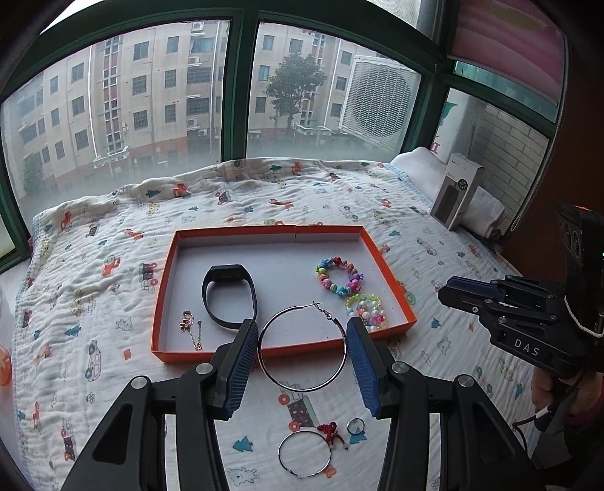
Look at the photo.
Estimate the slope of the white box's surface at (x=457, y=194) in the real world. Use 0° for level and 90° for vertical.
87°
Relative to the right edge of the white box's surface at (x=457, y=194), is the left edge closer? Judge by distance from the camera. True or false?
false
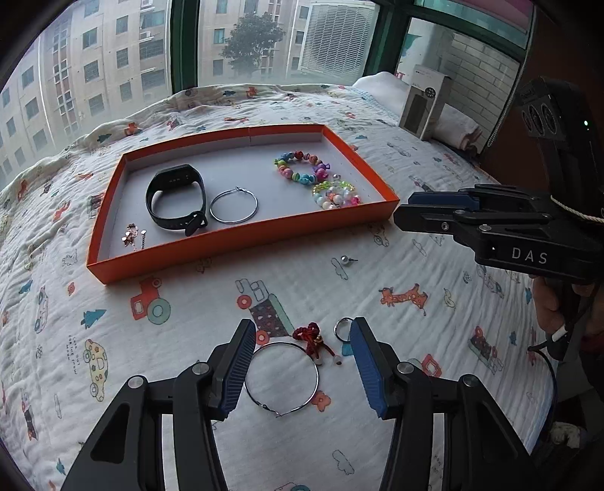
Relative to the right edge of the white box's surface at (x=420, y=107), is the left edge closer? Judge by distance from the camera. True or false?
false
